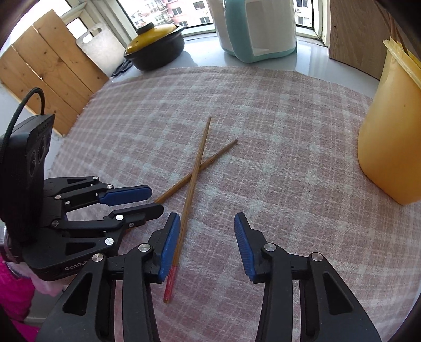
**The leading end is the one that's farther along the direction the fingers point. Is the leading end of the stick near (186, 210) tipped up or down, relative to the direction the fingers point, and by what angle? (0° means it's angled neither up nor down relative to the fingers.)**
56 deg up

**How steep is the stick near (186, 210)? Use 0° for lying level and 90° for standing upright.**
0 deg

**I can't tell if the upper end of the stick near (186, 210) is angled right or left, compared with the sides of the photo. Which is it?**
right

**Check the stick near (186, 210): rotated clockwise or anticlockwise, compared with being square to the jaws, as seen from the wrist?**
clockwise

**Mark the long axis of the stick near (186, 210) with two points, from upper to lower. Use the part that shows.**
(209, 116) and (167, 303)

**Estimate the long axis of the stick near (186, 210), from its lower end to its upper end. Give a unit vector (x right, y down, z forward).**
[0.19, -0.92, 0.35]

